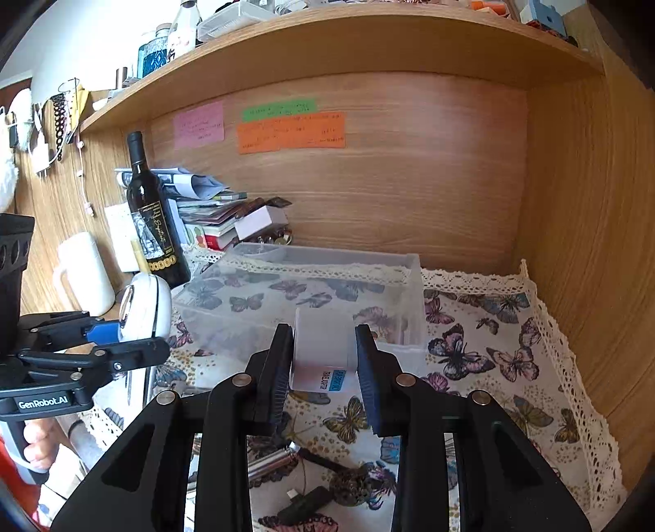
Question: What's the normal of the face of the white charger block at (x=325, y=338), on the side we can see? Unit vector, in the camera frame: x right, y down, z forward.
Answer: x=0.14, y=-0.76, z=-0.64

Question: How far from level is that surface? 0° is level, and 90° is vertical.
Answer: 15 deg.

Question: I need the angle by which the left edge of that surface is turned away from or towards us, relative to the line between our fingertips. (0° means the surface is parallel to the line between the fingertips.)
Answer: 7 deg towards us.

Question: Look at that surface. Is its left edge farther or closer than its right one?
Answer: Closer.

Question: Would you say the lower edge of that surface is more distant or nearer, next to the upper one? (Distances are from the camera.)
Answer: Nearer.

